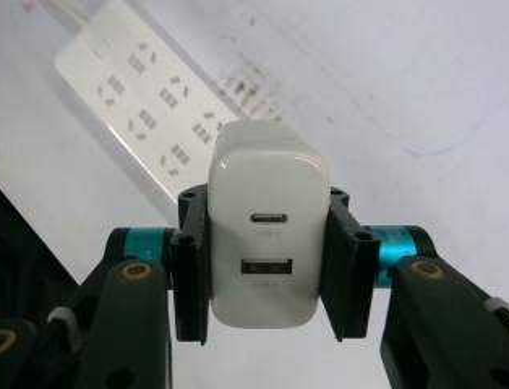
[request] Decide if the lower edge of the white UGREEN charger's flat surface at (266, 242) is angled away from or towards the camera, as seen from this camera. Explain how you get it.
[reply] Normal (right, down, forward): x=0.08, y=0.30, z=-0.95
Result: away
